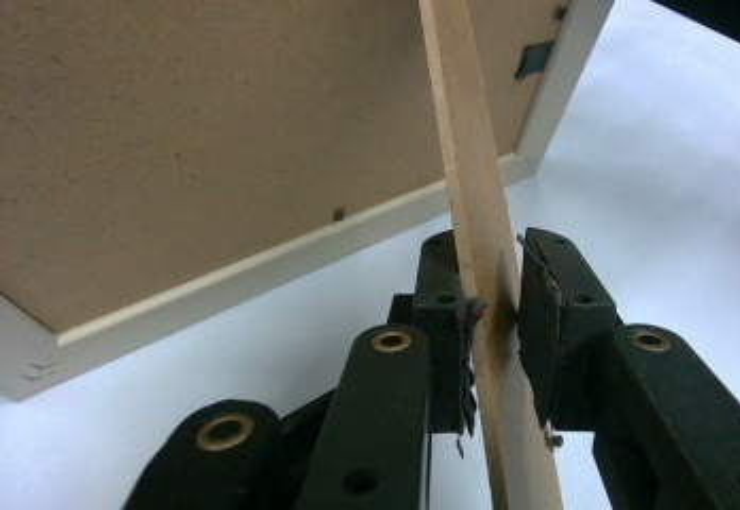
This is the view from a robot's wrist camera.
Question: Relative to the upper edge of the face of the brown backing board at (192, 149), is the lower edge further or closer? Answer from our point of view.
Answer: further

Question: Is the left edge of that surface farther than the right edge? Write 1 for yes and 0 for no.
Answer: 0

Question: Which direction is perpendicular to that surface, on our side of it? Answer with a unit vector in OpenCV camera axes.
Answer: x=0.49, y=0.70, z=-0.53

